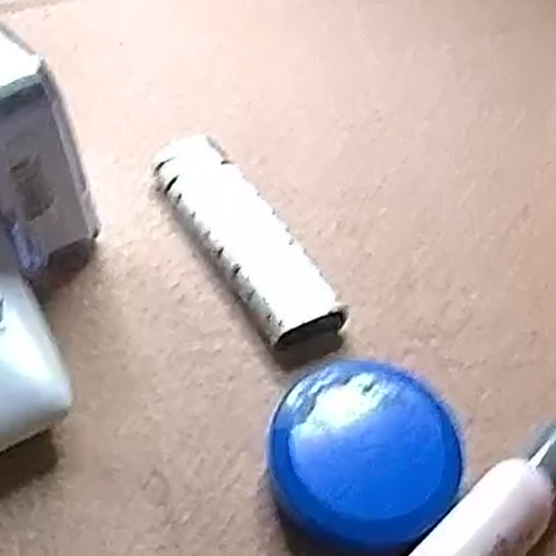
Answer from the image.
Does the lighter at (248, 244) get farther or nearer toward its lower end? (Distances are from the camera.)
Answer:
nearer
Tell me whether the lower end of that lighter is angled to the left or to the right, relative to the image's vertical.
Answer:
right
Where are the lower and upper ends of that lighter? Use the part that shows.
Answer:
(323, 347) and (167, 145)
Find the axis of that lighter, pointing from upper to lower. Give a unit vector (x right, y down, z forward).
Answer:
[0.49, 0.66, -0.57]
